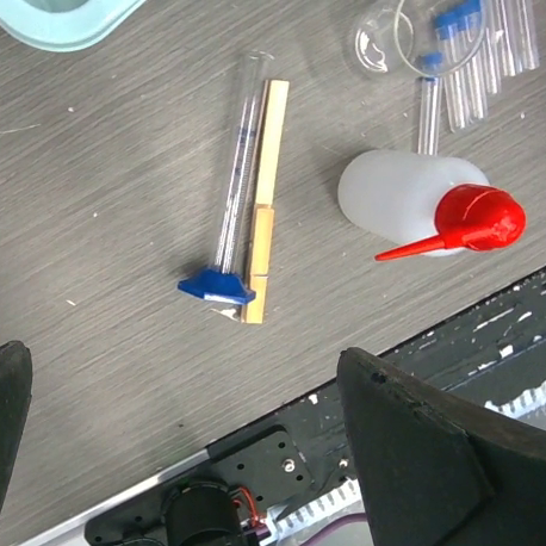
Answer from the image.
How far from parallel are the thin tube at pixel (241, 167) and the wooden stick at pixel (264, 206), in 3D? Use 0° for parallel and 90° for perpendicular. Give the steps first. Ends: upper (258, 51); lower (225, 273)
Axis, lower to upper (right, down, forward): (0.16, -0.97, -0.18)
Other ends: upper (276, 80); lower (253, 324)
Other axis, lower to upper: (0.10, -0.98, -0.18)
Result: 4 degrees.
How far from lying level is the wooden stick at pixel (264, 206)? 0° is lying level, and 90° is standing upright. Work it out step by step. Ends: lower (253, 324); upper (276, 80)
Axis, upper to lower (right, down, forward): (-0.10, 0.98, 0.18)
Up: (0.27, 0.28, -0.92)
Result: 5 degrees.
